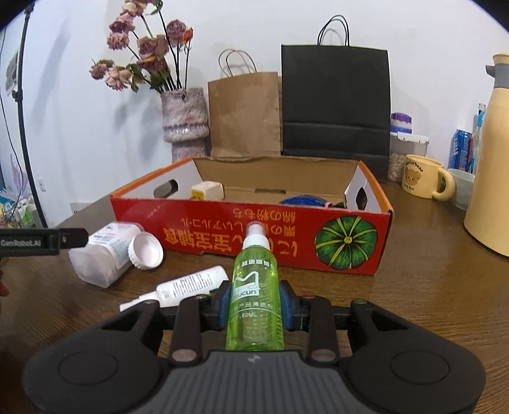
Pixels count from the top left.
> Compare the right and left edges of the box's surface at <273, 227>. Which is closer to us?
right
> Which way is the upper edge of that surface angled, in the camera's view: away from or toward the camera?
toward
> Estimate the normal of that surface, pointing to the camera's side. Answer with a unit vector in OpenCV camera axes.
x=-0.27, y=0.42, z=-0.87
